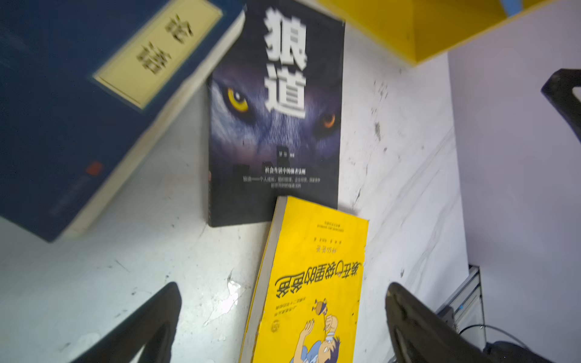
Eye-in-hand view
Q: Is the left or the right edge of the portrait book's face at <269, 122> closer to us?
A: the left edge
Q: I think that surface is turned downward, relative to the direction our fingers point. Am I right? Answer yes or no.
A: no
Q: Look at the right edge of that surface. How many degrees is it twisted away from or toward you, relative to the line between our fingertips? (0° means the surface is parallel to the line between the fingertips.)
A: 31° away from me
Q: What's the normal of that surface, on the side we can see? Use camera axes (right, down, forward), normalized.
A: (0.55, -0.02, -0.83)
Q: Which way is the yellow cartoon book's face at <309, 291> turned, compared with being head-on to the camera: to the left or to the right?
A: to the right
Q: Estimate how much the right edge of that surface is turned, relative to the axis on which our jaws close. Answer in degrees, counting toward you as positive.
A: -37
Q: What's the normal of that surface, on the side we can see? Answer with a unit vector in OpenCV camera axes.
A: (0.62, 0.04, -0.78)
